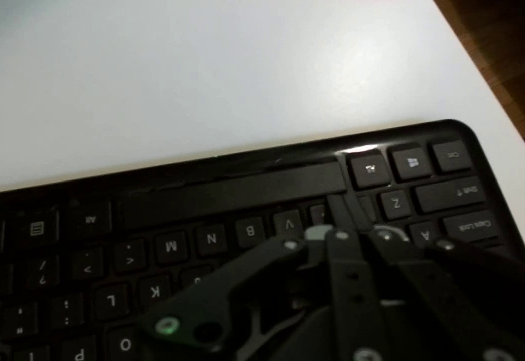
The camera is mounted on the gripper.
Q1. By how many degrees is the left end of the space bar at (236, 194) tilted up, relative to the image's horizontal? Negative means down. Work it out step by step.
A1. Ends: left (122, 215); right (343, 173)
Result: -11

